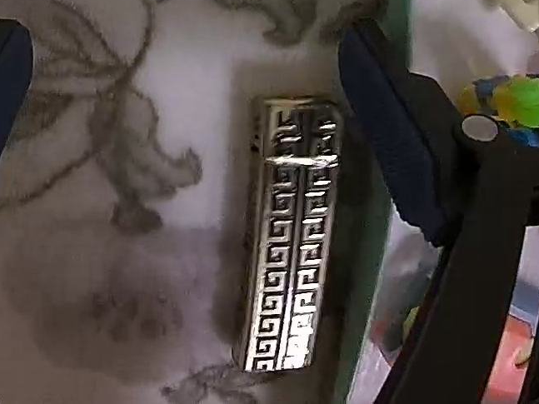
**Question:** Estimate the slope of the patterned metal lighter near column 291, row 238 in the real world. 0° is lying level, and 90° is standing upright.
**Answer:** 0 deg.

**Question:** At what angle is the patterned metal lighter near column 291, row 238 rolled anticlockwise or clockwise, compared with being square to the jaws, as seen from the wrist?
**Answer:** Clockwise by 1 deg.

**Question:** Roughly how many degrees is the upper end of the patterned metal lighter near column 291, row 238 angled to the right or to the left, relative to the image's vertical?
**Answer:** Right by 4 deg.

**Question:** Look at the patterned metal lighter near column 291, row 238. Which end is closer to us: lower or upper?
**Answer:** Upper.

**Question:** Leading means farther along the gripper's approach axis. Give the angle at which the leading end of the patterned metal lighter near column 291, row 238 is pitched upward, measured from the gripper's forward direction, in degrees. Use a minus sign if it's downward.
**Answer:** 57

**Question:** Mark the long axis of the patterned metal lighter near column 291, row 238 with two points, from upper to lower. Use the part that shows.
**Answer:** column 297, row 96 and column 279, row 375

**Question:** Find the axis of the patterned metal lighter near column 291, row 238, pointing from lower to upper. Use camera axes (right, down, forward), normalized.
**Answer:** x=0.02, y=-0.96, z=-0.28

